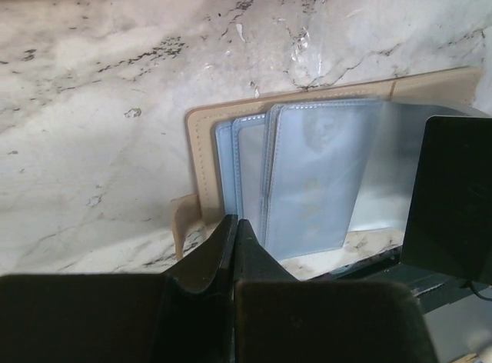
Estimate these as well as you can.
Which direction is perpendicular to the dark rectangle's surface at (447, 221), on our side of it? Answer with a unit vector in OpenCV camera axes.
x=-0.54, y=0.41, z=-0.74
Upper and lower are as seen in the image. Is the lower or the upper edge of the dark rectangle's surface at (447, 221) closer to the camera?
The upper edge.
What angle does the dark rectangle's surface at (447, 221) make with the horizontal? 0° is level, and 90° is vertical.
53°.
